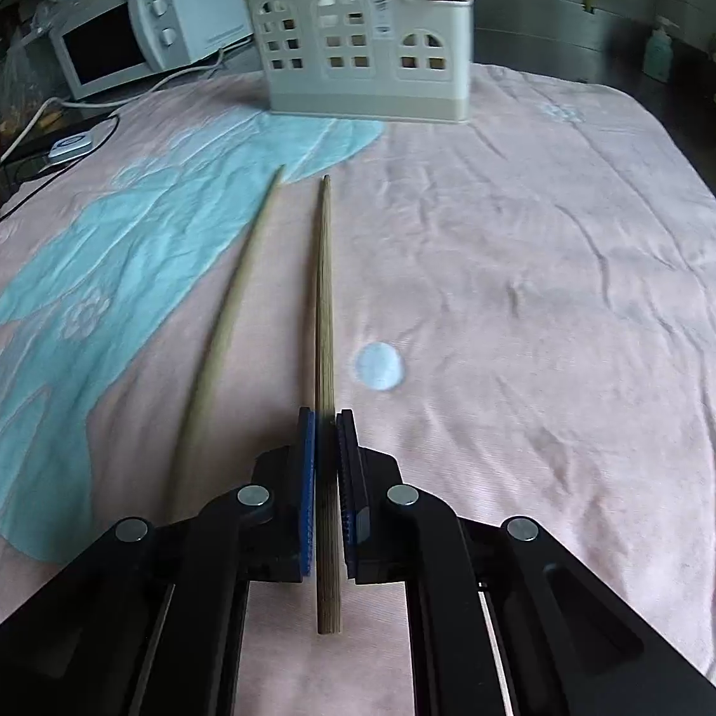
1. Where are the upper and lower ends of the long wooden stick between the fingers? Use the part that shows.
column 322, row 175 and column 328, row 633
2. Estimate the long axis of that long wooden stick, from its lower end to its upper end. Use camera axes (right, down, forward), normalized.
[-0.06, -0.81, 0.58]
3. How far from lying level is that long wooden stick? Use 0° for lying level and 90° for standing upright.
2 degrees
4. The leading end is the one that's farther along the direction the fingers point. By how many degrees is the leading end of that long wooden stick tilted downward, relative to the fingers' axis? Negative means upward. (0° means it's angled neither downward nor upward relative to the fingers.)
-35
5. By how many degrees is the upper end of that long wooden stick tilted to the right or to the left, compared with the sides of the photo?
left by 1 degree
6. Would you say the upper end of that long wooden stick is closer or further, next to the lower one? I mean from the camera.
further
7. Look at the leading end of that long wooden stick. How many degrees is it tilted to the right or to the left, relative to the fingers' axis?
0 degrees
